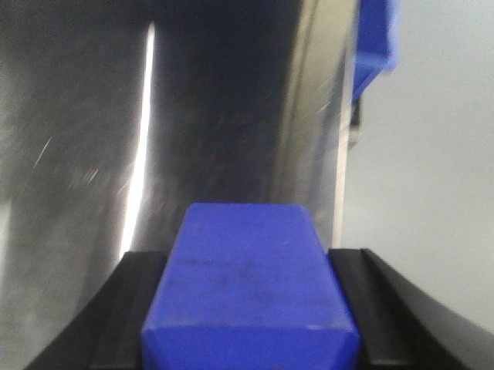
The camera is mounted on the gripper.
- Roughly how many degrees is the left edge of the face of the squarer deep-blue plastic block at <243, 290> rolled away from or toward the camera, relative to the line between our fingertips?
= 0 deg
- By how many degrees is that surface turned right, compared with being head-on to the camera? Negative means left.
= 1
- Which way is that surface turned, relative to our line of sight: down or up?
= up
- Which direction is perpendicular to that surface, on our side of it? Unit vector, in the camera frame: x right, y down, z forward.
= [0.02, -0.95, -0.31]
